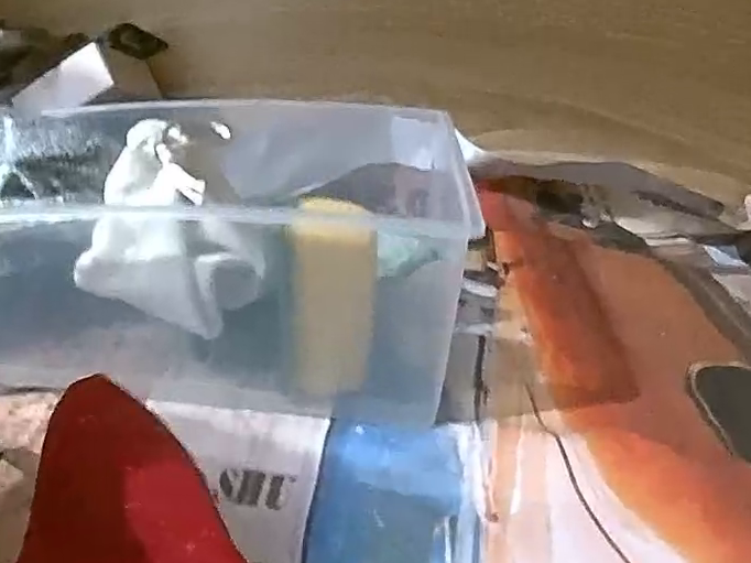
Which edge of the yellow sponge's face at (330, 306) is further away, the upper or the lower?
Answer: lower
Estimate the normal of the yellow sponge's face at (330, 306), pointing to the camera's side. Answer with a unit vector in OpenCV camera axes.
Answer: [-0.03, 0.49, -0.87]
